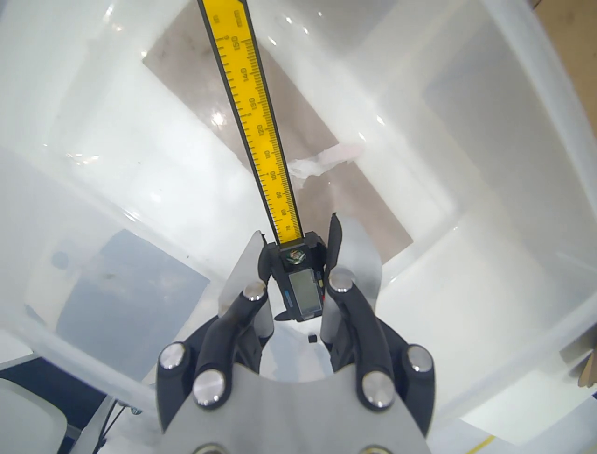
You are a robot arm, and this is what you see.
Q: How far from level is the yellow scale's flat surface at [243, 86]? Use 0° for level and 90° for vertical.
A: 13 degrees
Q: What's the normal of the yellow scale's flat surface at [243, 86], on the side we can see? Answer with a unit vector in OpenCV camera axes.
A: x=0.21, y=0.44, z=-0.87
